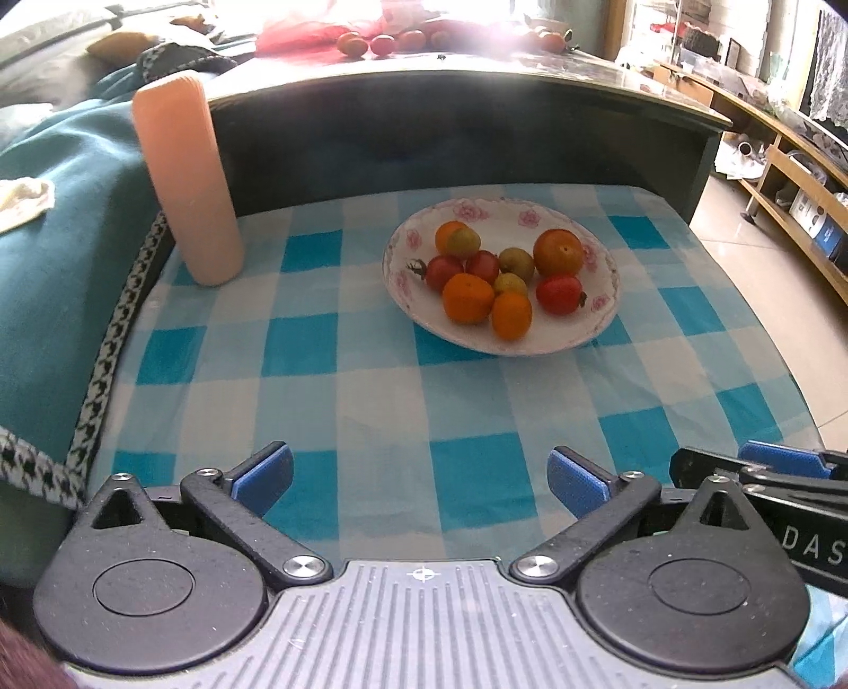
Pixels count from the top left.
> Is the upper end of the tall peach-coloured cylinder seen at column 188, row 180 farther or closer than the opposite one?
closer
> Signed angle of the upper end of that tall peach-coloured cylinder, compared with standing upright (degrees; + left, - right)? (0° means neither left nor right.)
-3
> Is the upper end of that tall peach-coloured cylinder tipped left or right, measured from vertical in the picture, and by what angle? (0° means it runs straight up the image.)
left by 17°
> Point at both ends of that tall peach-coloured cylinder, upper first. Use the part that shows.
column 162, row 78 and column 225, row 282
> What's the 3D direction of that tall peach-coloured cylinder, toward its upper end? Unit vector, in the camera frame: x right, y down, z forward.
[0.03, -0.64, -0.77]
